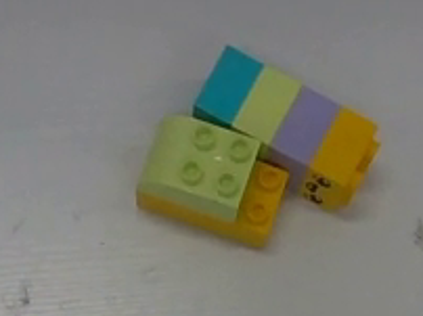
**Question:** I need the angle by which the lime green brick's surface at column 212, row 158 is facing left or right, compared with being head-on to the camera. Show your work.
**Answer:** Normal (right, down, forward): x=0.06, y=-0.40, z=-0.91
Result: 4 degrees right

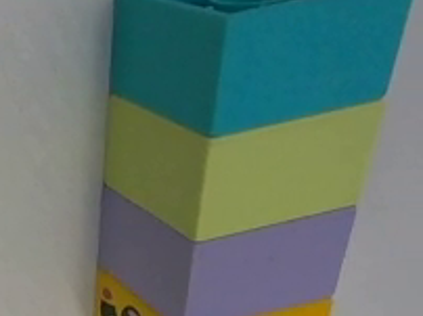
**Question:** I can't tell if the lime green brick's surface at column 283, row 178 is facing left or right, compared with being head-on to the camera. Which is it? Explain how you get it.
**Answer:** Normal (right, down, forward): x=0.55, y=0.35, z=-0.76
Result: Right

